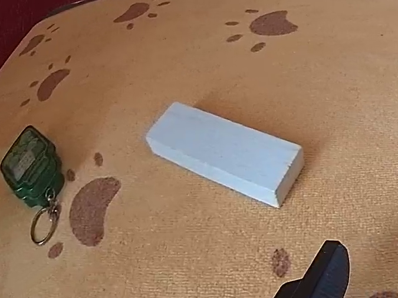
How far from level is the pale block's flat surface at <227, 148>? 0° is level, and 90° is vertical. 4 deg
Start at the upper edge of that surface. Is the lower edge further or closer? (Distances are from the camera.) closer
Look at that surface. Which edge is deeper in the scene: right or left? left
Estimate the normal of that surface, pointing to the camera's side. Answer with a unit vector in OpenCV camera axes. (-0.32, -0.61, -0.72)
